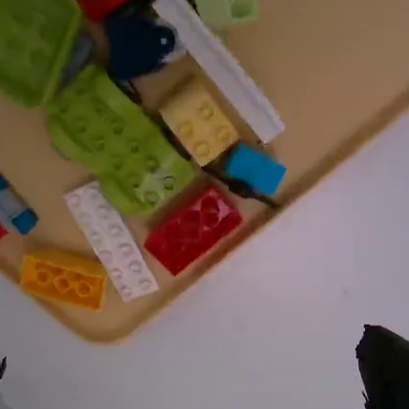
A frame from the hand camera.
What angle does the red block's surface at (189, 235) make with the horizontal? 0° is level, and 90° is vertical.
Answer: 5°
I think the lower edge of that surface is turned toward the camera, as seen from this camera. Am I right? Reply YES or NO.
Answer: NO
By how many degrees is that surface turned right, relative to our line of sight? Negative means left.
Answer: 1
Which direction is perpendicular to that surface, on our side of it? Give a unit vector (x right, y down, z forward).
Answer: x=0.05, y=0.37, z=-0.93
